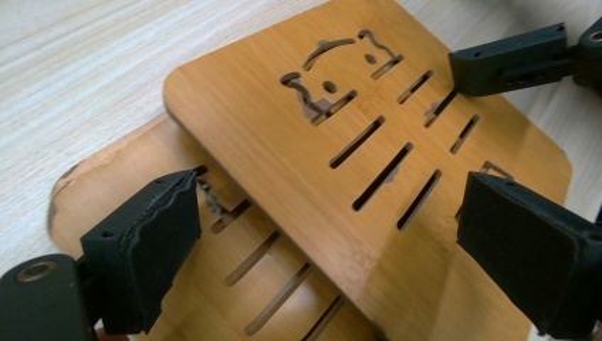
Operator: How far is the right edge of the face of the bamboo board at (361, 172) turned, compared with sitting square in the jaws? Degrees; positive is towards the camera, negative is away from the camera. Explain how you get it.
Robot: Normal (right, down, forward): (0.32, -0.39, -0.86)
Line between the fingertips: (1.00, 0.00, 0.00)
Result: -19
